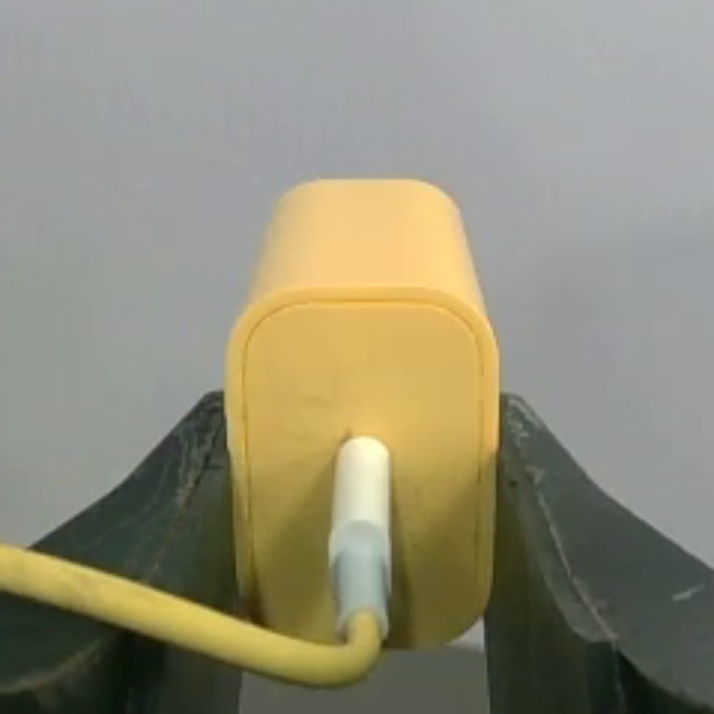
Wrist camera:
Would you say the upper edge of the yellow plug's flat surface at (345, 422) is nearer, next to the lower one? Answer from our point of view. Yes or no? yes
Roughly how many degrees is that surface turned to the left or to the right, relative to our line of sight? to the left by 1 deg
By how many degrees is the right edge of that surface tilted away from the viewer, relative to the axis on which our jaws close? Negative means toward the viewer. 0
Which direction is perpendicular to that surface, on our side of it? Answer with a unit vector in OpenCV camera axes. [-0.01, 0.25, -0.97]
